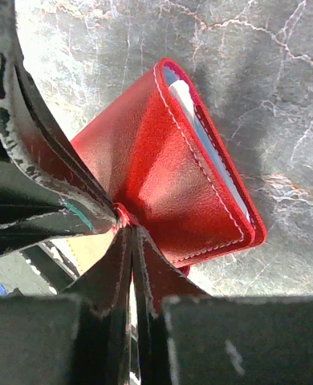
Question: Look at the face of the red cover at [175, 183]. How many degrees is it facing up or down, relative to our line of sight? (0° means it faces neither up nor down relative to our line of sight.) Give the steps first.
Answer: Normal (right, down, forward): [-0.55, 0.32, -0.77]
Result: down by 20°

